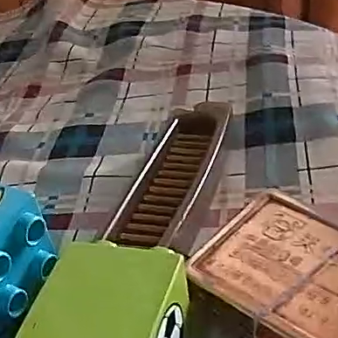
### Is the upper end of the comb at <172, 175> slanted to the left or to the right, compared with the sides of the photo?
Right

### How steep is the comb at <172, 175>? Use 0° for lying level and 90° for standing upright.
0 degrees

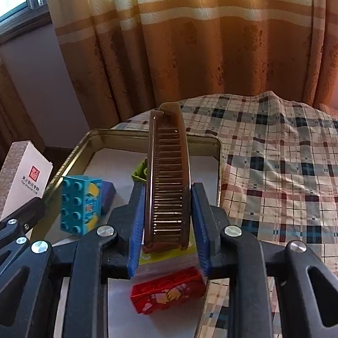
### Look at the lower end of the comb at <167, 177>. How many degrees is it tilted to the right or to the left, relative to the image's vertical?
0 degrees

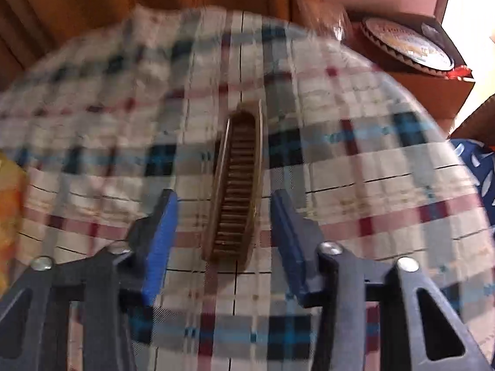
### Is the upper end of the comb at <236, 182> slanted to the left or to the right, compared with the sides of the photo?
Right

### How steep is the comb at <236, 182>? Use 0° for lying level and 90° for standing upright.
1 degree

